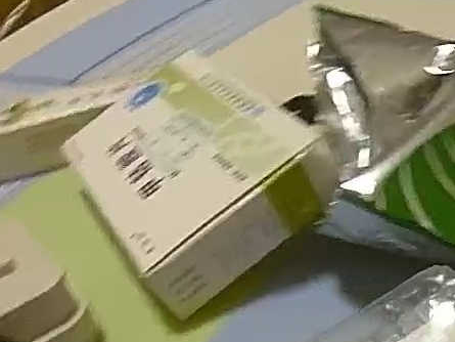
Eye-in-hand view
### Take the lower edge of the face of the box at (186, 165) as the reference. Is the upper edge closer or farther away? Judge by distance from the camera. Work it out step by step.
Normal (right, down, forward): (-0.46, -0.71, -0.53)
Result: farther away

